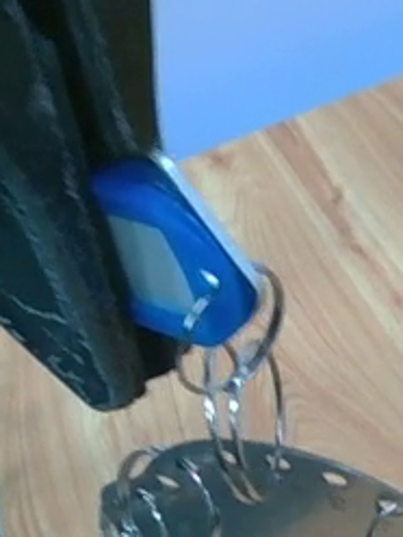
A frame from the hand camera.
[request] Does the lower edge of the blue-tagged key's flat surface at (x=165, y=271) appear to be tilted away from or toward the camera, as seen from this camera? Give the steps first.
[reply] Normal (right, down, forward): [-0.64, 0.57, -0.52]
Result: Away
